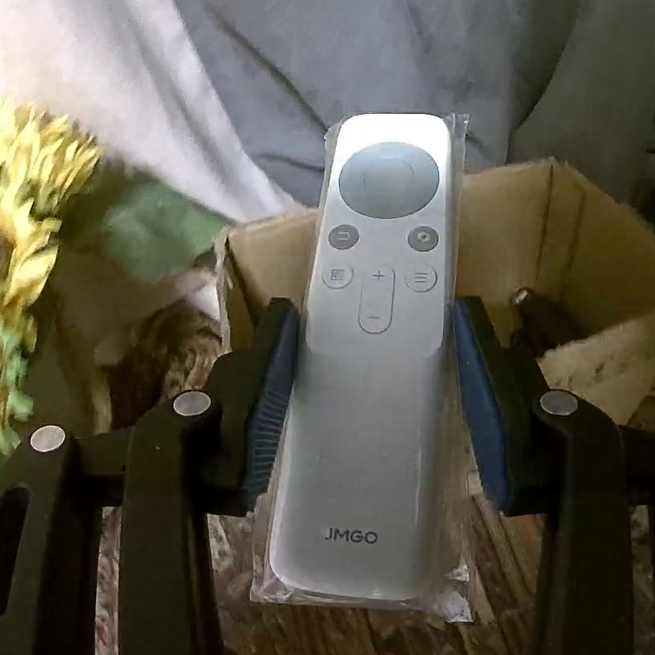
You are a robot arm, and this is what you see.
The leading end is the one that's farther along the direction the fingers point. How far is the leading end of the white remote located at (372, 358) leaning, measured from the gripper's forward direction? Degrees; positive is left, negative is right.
-7
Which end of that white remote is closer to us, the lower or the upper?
Lower
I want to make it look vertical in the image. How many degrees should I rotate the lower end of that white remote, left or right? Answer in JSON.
{"turn": "right", "degrees": 6}
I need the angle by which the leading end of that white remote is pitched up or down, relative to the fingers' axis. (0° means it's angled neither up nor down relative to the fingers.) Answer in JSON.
{"direction": "up", "degrees": 36}
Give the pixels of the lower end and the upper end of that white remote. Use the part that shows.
(344, 598) and (397, 112)
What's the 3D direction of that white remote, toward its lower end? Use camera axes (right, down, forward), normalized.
x=-0.14, y=0.92, z=-0.36
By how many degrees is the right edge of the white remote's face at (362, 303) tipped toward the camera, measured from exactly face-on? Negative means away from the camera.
7
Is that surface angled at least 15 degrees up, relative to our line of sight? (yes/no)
Yes
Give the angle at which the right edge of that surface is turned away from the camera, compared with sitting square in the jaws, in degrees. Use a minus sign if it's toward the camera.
-6
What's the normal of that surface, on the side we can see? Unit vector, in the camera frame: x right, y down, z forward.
x=-0.17, y=-0.38, z=-0.91
